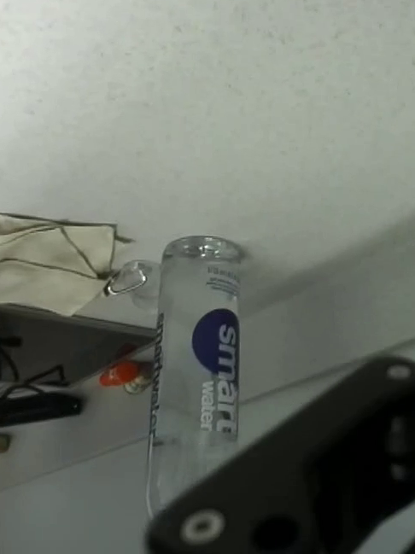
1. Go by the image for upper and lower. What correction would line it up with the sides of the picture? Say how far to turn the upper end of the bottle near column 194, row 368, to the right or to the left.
turn it left by 4 deg
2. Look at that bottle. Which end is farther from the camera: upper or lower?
upper
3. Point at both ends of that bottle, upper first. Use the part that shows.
column 202, row 236 and column 185, row 513
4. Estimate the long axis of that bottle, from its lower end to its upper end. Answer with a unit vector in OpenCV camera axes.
[0.04, -0.92, 0.38]
